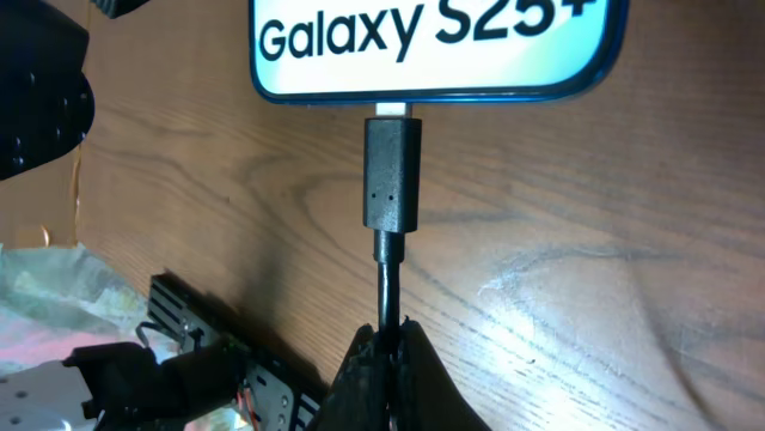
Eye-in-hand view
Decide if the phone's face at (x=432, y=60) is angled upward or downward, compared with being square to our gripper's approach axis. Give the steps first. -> Normal (right, down, forward): x=-0.44, y=0.16, z=-0.88
Fingers: x=0.00, y=-0.42, z=0.91
Result: up
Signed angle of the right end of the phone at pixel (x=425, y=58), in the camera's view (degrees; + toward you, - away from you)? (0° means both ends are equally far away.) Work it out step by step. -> Ends: right (x=620, y=54); left (x=250, y=63)
Axis, left to right (right, down, forward): x=0.90, y=0.15, z=-0.42
Result: 24
